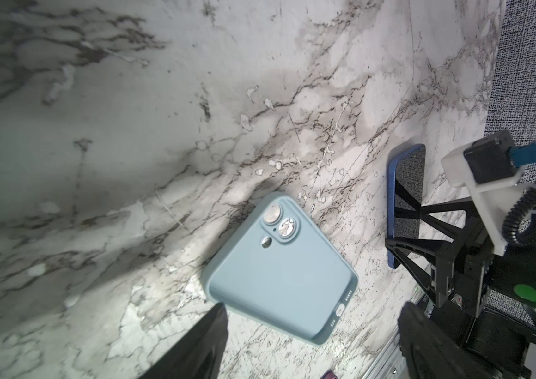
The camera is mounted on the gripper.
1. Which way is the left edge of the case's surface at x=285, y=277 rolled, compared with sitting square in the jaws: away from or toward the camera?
Toward
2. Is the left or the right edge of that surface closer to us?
Left
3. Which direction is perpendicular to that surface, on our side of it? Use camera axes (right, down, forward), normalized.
(0.48, 0.21, -0.85)
